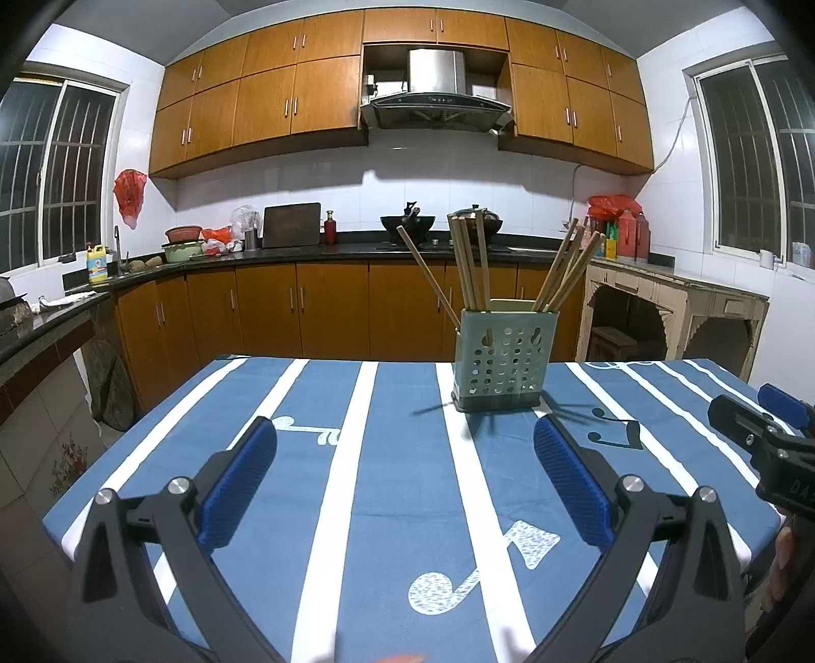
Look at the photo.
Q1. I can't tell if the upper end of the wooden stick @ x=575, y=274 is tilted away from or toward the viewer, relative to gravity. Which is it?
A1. toward

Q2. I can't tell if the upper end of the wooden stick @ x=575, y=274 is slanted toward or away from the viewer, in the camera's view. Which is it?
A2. toward

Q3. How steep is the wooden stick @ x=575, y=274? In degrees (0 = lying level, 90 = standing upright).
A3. 63 deg

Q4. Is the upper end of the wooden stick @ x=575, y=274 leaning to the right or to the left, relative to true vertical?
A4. right

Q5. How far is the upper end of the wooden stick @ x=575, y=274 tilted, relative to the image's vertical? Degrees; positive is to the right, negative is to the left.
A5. 33

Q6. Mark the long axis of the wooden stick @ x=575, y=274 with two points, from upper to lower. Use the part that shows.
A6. x=600, y=233 and x=548, y=314

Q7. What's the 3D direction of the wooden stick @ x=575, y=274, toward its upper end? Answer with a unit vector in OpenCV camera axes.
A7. (0.32, -0.72, -0.62)

